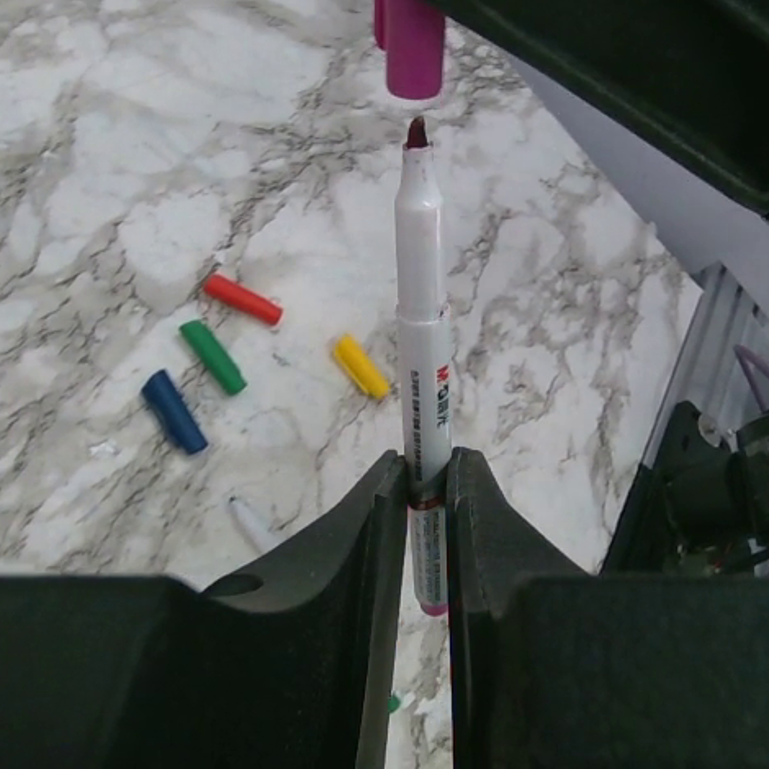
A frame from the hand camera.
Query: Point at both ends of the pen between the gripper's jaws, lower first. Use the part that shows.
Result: (431,614) and (417,118)
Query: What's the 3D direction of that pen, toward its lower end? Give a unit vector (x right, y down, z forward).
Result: [0.06, 0.81, 0.59]
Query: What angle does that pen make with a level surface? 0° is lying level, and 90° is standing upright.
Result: 46 degrees
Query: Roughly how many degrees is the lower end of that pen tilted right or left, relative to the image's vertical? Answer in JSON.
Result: {"direction": "right", "degrees": 2}
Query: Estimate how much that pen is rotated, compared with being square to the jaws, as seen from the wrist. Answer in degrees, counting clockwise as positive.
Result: 0
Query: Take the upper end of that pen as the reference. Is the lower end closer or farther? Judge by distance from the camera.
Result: farther
